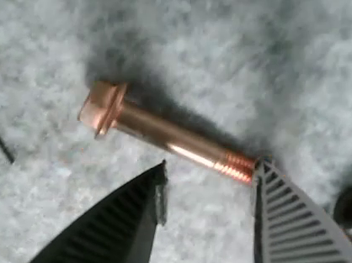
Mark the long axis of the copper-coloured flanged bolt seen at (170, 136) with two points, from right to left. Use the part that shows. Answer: (254, 174) and (86, 98)
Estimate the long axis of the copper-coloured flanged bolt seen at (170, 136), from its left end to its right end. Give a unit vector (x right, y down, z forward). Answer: [0.90, 0.41, 0.16]
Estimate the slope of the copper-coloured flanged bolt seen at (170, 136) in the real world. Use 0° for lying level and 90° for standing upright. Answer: 2 degrees
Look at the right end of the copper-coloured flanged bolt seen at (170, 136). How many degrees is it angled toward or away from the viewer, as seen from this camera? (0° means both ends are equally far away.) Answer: away by 9 degrees
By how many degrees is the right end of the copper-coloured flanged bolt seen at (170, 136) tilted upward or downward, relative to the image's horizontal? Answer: down by 24 degrees
